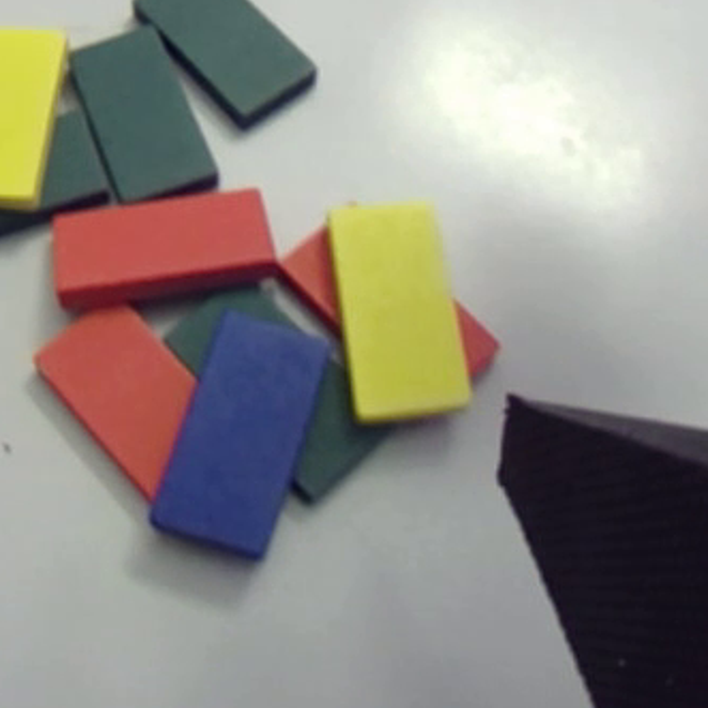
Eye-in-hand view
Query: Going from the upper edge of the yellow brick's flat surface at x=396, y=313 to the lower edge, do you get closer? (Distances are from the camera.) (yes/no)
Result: yes
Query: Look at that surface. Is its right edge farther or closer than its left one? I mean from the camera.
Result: farther
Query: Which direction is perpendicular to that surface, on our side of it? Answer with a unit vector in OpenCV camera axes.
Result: (0.12, -0.32, -0.94)
